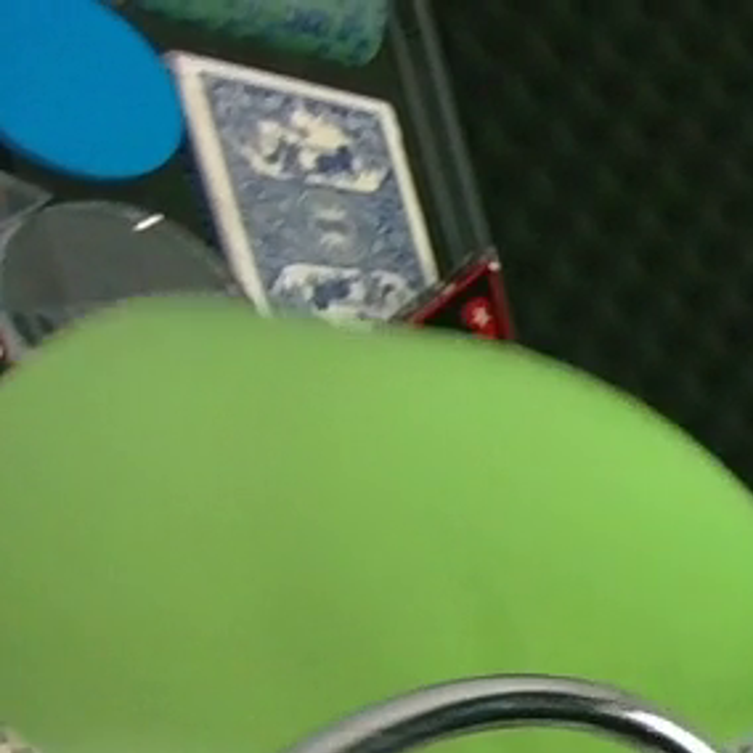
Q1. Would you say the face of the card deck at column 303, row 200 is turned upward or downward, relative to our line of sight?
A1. Upward.

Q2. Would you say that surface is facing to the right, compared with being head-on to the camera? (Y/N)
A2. Y

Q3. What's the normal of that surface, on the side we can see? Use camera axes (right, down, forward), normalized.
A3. x=0.57, y=-0.24, z=-0.79

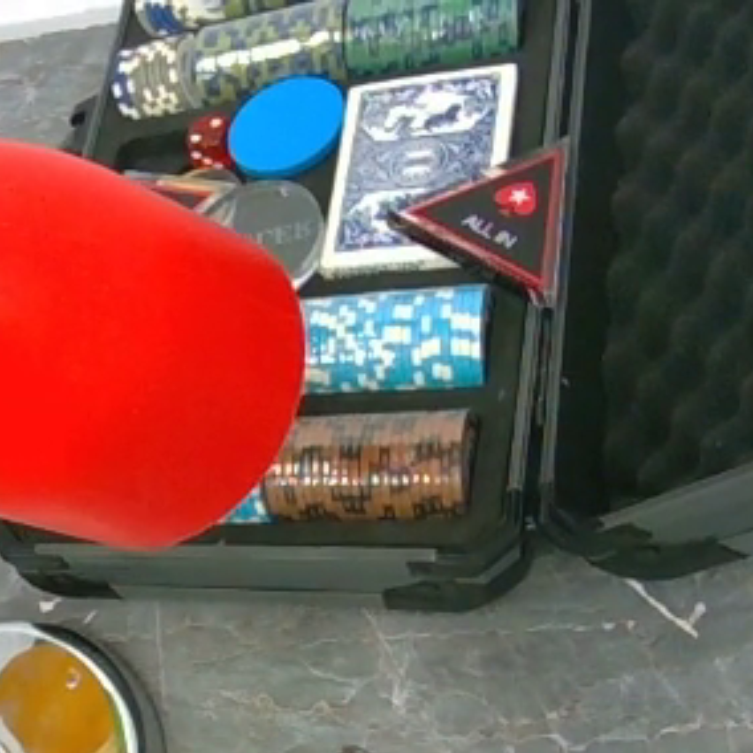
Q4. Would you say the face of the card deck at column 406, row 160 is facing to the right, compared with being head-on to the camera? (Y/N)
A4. N

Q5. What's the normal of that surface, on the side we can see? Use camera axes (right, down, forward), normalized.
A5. x=-0.20, y=-0.55, z=-0.81

